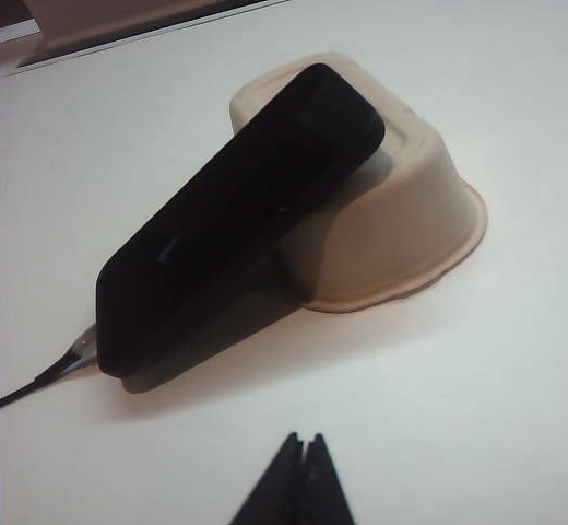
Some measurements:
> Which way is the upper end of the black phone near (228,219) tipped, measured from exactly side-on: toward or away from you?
Toward
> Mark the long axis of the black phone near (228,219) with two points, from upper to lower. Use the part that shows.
(353,86) and (91,362)
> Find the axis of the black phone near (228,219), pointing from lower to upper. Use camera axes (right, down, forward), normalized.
(0.68, -0.70, -0.22)
